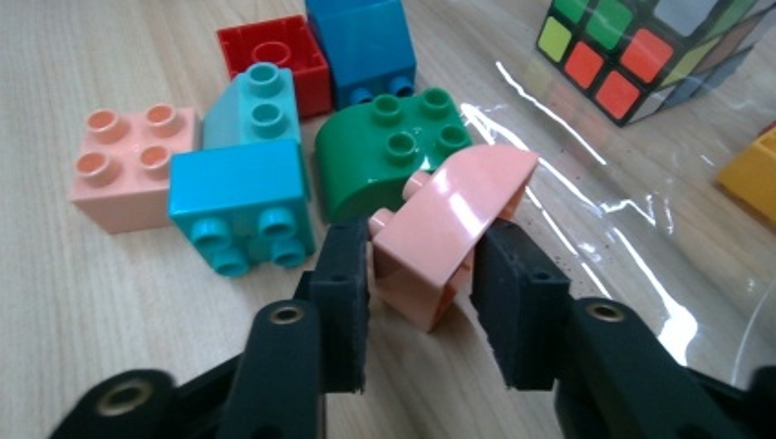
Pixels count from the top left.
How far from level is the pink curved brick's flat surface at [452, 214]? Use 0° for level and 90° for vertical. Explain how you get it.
Normal (right, down, forward): x=0.00, y=-0.50, z=-0.87
Up: x=0.05, y=-0.50, z=-0.87
Result: 2°

